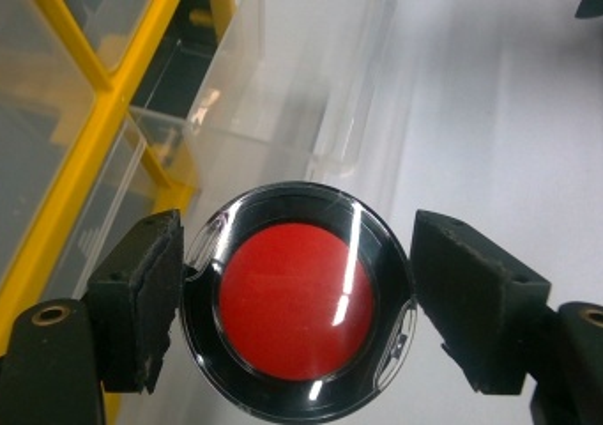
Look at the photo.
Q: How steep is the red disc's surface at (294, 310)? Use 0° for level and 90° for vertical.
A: 4 degrees
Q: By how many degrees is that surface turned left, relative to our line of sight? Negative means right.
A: -4
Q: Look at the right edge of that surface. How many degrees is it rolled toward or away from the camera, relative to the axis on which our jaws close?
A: 0 degrees
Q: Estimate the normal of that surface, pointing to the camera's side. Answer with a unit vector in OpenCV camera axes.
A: x=0.09, y=-0.30, z=-0.95
